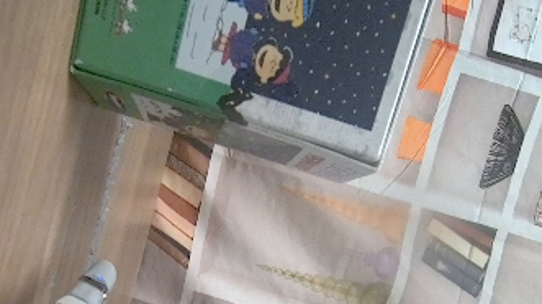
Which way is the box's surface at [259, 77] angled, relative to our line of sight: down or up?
Up.
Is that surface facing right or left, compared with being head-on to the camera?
Right.
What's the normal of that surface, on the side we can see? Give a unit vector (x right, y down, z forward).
(0.18, -0.21, -0.96)
